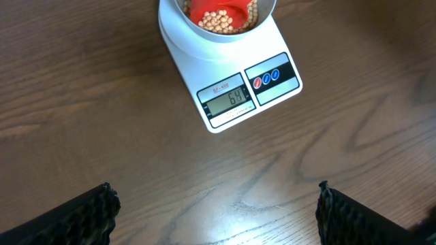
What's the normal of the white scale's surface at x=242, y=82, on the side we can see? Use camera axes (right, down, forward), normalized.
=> [0.15, 0.03, -0.99]
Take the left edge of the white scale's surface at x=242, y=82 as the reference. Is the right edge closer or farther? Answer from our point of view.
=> Farther.
